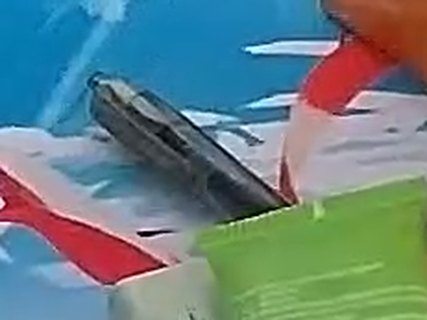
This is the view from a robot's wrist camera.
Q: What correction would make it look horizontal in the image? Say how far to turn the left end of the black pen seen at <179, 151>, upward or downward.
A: turn it 37 degrees downward
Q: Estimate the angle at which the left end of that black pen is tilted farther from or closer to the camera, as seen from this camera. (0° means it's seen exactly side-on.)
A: 41 degrees farther from the camera
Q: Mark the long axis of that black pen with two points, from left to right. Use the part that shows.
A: <89, 84> and <269, 219>
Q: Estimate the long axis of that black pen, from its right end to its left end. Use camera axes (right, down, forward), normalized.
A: (-0.63, -0.46, 0.63)
